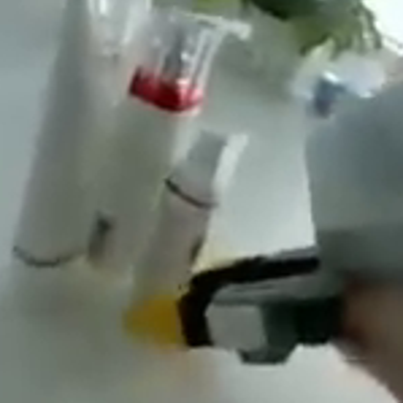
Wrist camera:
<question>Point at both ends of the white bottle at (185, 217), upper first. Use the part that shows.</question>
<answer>(221, 125) and (147, 308)</answer>
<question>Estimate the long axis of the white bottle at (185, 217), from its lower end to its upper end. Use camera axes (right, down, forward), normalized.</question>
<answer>(0.37, -0.88, -0.29)</answer>
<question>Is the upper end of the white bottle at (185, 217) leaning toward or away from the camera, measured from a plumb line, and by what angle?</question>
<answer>Away by 7 degrees</answer>
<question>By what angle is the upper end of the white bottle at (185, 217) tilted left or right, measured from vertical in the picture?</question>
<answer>Right by 22 degrees</answer>
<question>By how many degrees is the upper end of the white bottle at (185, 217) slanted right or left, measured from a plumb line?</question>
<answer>0 degrees</answer>
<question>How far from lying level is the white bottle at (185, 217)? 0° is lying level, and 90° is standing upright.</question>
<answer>83 degrees</answer>
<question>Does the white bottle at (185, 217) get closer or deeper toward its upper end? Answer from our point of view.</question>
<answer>Closer</answer>
